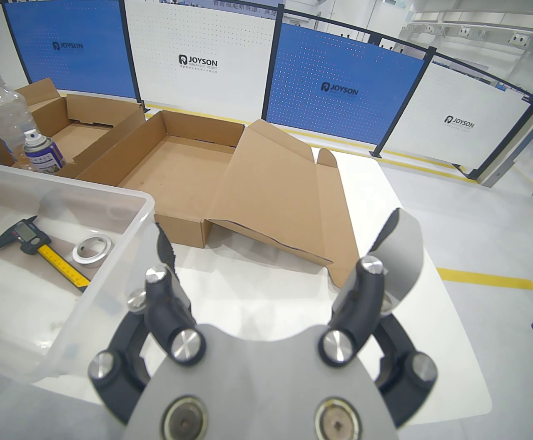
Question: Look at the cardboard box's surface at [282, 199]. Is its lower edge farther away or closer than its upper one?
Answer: Closer

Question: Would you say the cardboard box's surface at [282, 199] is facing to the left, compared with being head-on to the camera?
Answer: No

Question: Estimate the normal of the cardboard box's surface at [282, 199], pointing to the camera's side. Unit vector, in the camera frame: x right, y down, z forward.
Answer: (0.45, -0.57, -0.69)

